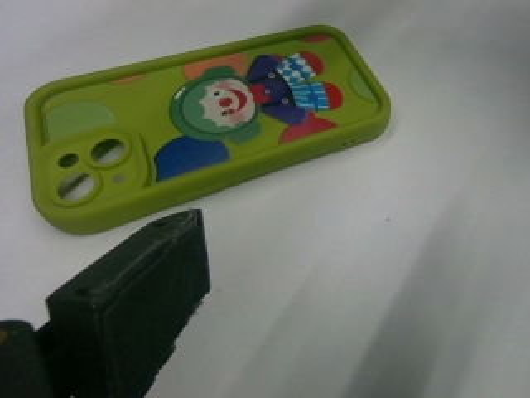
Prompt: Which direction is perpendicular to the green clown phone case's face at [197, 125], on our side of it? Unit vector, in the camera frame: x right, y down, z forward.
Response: [-0.10, -0.50, -0.86]

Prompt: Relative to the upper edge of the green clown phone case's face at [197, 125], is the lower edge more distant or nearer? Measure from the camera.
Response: Nearer

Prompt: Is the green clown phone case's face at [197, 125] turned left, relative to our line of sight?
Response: Yes

